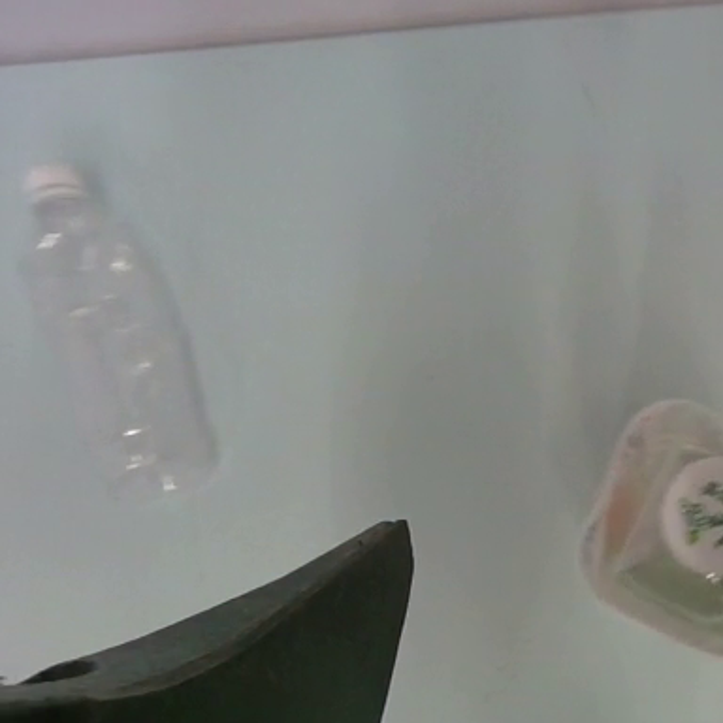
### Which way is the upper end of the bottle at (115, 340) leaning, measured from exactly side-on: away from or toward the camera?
Away

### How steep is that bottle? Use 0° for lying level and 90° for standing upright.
0°

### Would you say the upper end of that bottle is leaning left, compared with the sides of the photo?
Yes

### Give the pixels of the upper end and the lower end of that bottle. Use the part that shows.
(49, 165) and (171, 494)

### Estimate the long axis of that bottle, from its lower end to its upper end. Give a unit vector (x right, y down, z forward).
x=-0.34, y=-0.84, z=0.42

